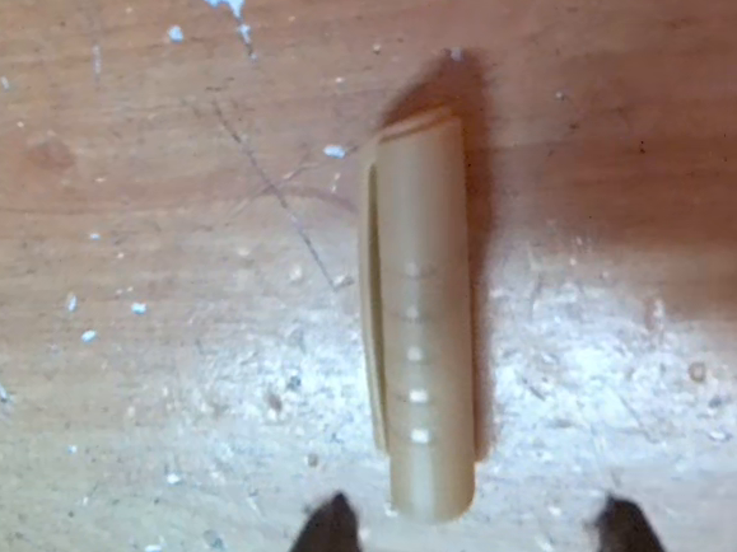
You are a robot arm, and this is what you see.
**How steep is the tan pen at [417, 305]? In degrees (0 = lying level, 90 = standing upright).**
3°

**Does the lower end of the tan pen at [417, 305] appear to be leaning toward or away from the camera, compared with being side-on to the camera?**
away from the camera

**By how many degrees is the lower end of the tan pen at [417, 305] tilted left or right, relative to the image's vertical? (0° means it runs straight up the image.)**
3° right

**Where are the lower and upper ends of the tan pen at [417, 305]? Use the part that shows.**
[430, 522] and [406, 110]

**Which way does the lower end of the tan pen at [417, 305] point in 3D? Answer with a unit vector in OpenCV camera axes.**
(0.08, 0.93, 0.35)

